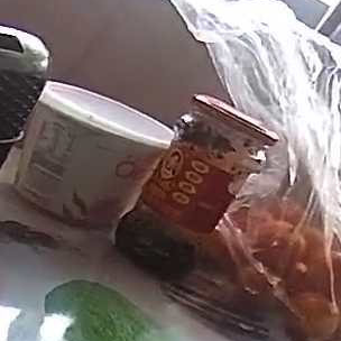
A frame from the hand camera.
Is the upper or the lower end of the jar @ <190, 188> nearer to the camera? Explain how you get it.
Ends: lower <140, 268>; upper <241, 110>
Axis, upper to lower (right, down, forward): (-0.48, 0.86, 0.20)
Result: The upper end
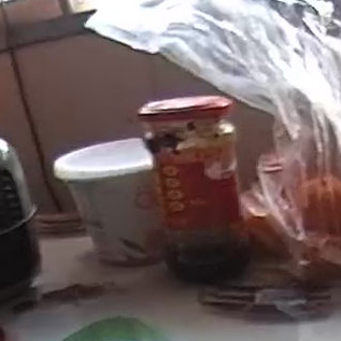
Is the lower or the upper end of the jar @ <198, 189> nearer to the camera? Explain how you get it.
Ends: lower <212, 282>; upper <181, 97>
Axis, upper to lower (right, down, forward): (0.15, 0.96, 0.24)
Result: The upper end
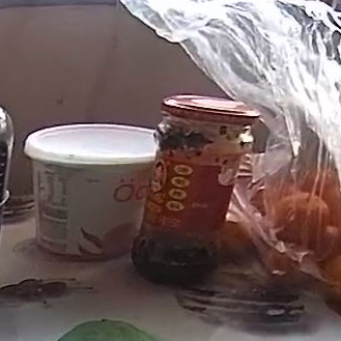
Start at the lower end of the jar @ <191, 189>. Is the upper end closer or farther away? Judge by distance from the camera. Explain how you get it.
Ends: upper <214, 96>; lower <172, 284>
Axis, lower to upper (right, down, forward): (0.14, -0.96, -0.25)
Result: Closer
